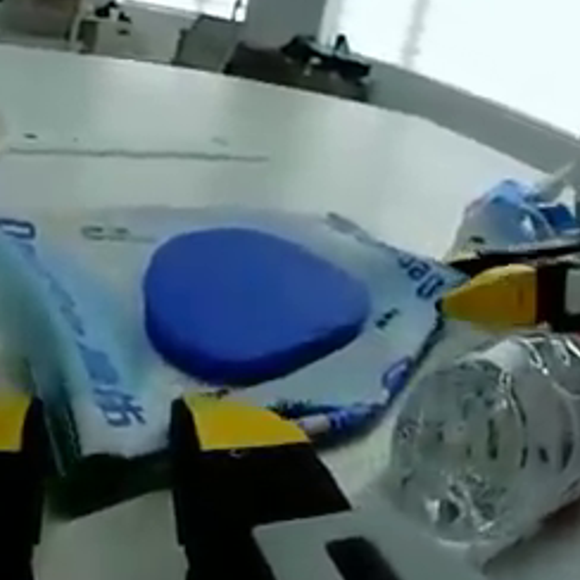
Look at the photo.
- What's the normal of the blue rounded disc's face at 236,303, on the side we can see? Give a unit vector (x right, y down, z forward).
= [0.35, -0.78, -0.52]
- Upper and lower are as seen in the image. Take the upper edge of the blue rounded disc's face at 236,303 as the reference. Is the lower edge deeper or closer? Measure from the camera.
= Closer
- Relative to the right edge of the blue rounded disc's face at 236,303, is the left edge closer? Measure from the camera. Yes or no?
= Yes
